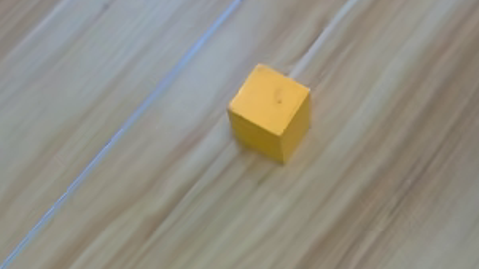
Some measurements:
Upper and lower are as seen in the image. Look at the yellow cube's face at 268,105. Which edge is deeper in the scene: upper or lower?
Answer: the upper edge
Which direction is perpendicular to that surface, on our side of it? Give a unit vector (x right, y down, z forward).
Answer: (-0.14, -0.49, -0.86)
